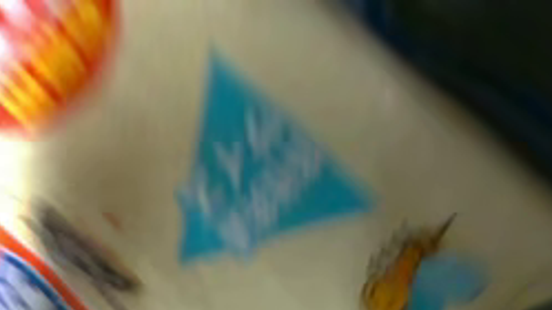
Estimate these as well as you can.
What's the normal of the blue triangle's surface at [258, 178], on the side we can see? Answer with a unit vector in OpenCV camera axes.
x=0.08, y=-0.20, z=-0.98
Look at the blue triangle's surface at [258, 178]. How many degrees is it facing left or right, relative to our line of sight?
Right by 4°.
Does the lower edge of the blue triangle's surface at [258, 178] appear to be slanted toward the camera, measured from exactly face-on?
Yes.
